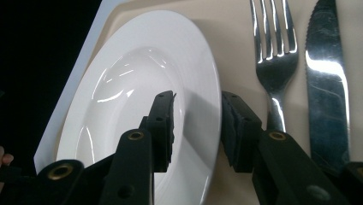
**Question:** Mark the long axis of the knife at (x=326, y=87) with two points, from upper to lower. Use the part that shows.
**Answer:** (x=320, y=0) and (x=332, y=174)

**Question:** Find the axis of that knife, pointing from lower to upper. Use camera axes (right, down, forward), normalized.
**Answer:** [0.13, -0.96, 0.25]

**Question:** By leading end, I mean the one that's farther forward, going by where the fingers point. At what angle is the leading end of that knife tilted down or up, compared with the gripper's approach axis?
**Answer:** Up by 57 degrees.

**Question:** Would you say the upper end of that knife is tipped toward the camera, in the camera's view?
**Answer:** No.

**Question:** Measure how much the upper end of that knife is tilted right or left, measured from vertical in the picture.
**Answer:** Left by 4 degrees.

